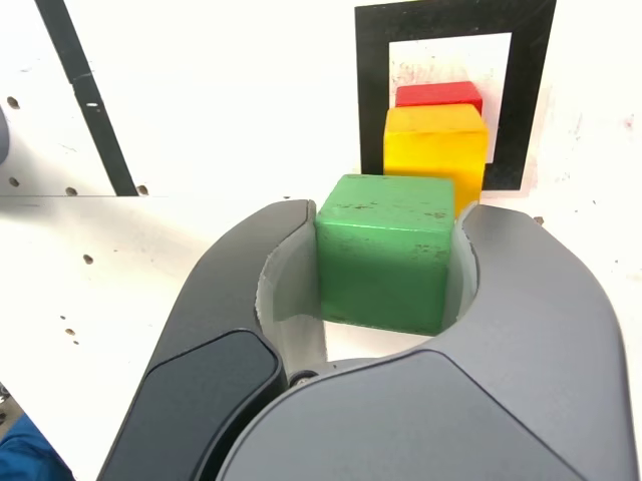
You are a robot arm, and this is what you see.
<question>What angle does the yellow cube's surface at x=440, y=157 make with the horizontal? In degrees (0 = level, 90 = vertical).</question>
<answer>5°</answer>
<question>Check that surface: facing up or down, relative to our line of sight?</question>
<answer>Down</answer>
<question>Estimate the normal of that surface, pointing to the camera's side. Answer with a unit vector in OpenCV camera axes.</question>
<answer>(-0.17, 0.46, -0.87)</answer>
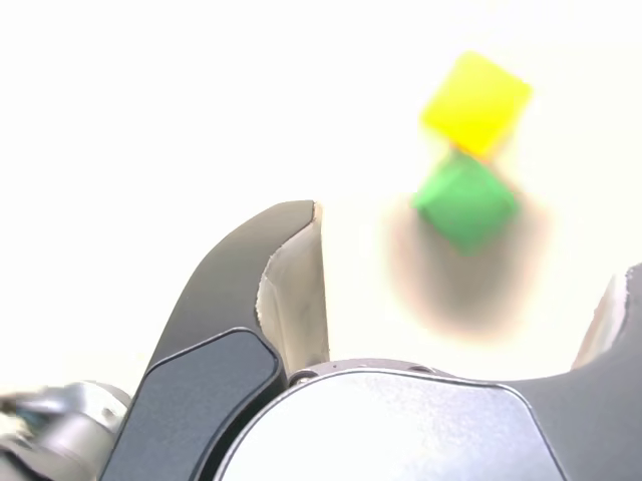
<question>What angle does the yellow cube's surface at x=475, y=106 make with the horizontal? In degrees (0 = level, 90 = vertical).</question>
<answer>4°</answer>
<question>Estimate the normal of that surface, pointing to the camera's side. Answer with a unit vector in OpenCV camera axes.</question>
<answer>(-0.24, 0.31, -0.92)</answer>
